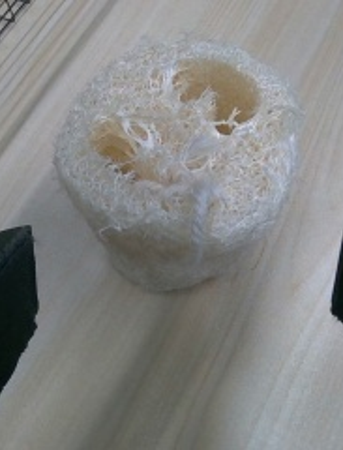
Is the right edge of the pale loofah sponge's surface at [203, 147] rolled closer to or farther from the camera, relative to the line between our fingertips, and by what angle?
6° closer to the camera
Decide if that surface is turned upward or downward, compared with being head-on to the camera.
upward
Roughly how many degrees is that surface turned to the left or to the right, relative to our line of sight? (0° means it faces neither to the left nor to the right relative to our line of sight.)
0°
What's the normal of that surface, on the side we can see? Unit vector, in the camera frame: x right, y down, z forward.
[-0.05, -0.48, -0.87]
